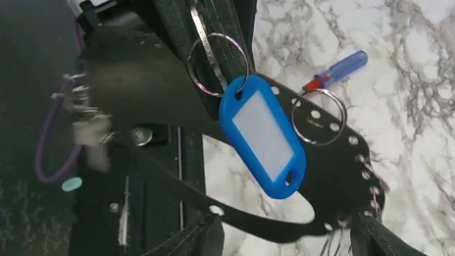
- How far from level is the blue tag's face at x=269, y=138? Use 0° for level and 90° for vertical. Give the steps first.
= Normal (right, down, forward): (0.60, -0.06, -0.80)
Up: (-0.11, -0.58, -0.81)
Result: 52°
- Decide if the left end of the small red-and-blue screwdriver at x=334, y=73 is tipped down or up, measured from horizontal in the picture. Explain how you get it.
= Ends: left x=302, y=92; right x=367, y=54
Result: down
